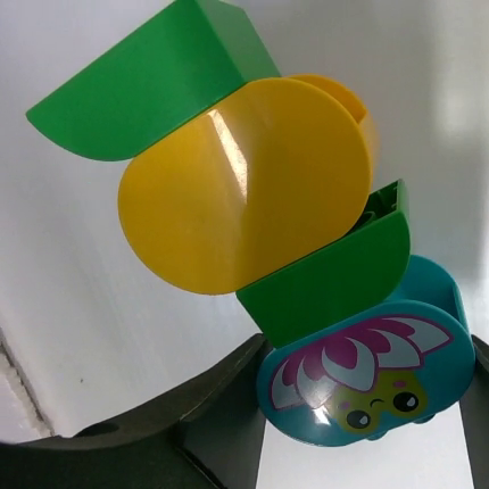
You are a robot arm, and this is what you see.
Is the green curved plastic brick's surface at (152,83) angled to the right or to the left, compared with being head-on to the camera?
Left.
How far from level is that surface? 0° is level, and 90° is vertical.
2 degrees.
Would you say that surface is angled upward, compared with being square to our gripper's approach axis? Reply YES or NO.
YES
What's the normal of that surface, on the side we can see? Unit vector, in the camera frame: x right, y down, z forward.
(-0.30, 0.34, -0.89)
